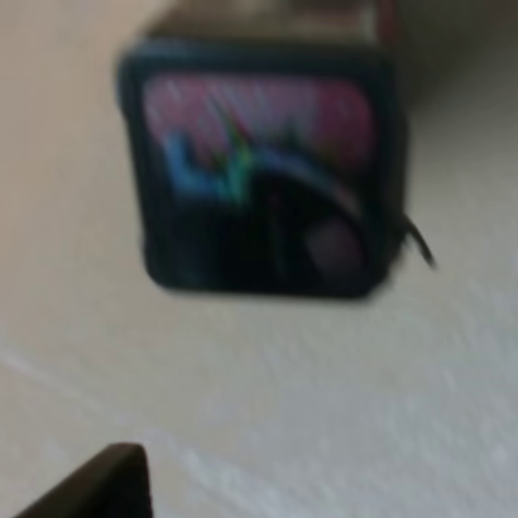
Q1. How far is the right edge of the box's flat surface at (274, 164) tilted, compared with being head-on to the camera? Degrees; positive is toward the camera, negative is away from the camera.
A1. 8

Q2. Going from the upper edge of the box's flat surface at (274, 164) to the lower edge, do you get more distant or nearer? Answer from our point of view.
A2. more distant

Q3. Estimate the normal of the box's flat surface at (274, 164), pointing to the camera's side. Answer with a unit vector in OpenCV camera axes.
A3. x=-0.14, y=0.49, z=-0.86

